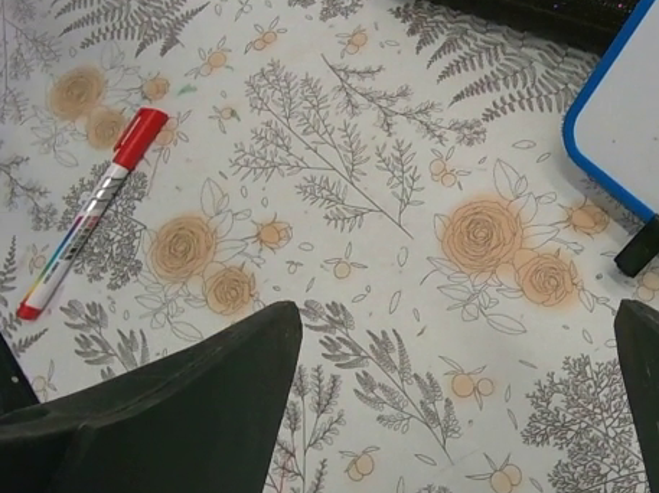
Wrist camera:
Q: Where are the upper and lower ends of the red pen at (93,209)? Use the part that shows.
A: (156,108) and (24,319)
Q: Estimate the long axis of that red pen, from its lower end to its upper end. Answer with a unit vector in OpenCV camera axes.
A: x=0.45, y=-0.89, z=0.09
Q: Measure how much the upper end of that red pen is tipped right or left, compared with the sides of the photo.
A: 32° right
